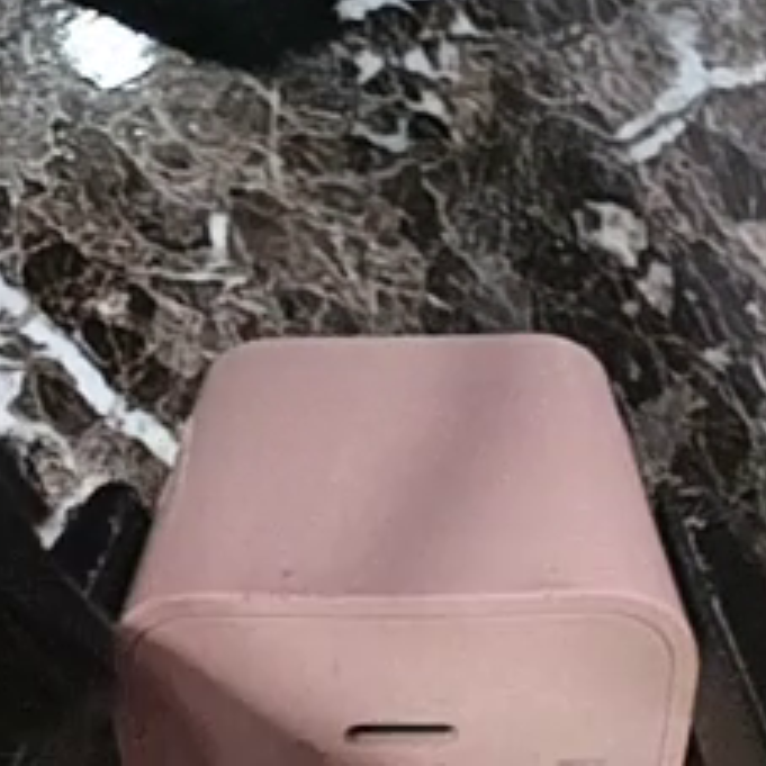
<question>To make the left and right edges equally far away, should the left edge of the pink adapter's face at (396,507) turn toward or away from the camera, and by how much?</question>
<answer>turn it toward the camera by 2 degrees</answer>
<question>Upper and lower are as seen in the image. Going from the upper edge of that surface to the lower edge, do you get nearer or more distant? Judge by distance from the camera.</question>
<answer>nearer</answer>
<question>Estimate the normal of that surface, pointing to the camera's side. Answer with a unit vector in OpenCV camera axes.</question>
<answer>[-0.02, -0.88, -0.47]</answer>
